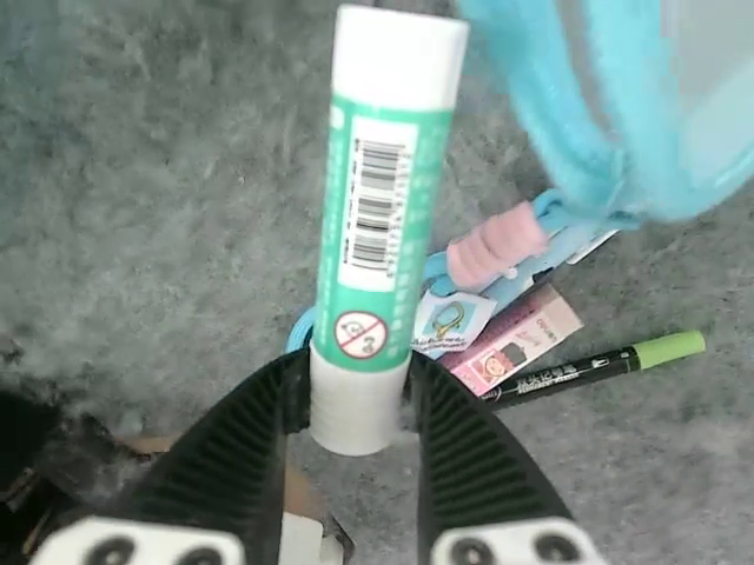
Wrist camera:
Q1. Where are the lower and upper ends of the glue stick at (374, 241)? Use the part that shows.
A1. (346, 455) and (404, 11)

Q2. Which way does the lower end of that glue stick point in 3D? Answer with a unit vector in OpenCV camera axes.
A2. (-0.12, 0.85, 0.51)

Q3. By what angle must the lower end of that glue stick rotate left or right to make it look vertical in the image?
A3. turn it right by 7°

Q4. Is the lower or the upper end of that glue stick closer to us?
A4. the upper end

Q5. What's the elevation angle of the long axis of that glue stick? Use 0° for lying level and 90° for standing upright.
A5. 7°

